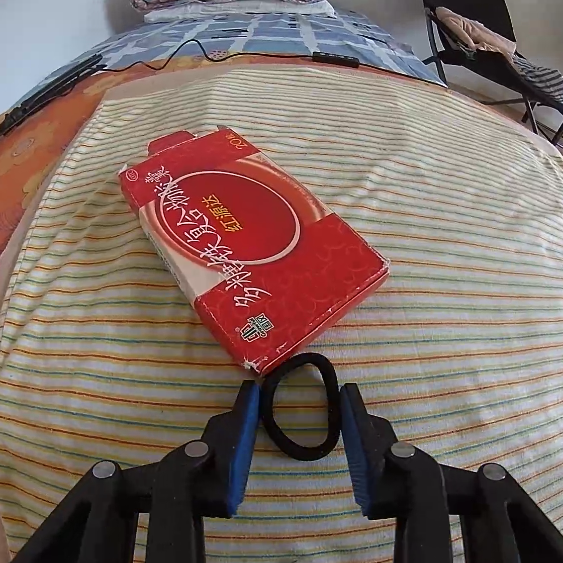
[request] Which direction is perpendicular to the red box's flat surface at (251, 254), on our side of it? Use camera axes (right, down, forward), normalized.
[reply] [0.07, -0.46, -0.88]
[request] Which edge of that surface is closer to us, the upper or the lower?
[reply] the lower edge
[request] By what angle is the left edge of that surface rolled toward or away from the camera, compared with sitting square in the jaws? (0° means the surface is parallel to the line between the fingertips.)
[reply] toward the camera by 6°
